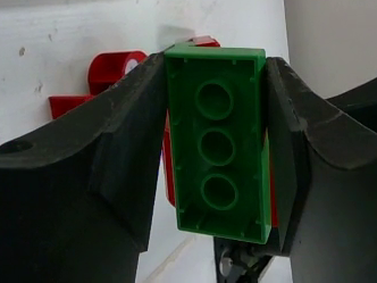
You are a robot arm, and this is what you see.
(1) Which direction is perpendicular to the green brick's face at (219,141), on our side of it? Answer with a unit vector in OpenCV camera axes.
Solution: [-0.32, 0.40, -0.86]
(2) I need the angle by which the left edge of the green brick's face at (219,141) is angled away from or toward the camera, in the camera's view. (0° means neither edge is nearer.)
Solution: 16° away.
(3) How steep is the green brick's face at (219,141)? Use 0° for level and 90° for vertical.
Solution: 81°.
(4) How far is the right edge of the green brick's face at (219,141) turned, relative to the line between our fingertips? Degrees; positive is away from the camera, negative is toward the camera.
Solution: -12
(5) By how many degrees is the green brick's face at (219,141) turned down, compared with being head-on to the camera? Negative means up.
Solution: 25
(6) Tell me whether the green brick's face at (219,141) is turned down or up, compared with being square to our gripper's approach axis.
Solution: Up.
